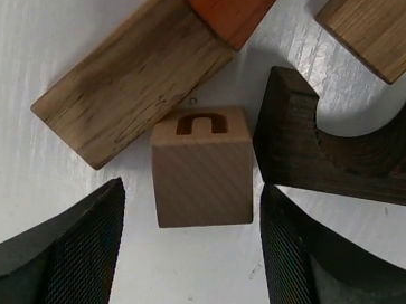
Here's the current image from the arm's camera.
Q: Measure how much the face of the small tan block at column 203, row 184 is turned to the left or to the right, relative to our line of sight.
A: left by 1 deg
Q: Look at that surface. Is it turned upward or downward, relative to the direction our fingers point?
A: up
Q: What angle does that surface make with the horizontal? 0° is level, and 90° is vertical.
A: 5 deg
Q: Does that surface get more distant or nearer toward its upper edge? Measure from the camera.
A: nearer
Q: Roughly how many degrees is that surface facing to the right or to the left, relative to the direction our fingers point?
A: 0 deg
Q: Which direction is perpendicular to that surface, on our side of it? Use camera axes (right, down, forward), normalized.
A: x=-0.02, y=0.35, z=-0.94
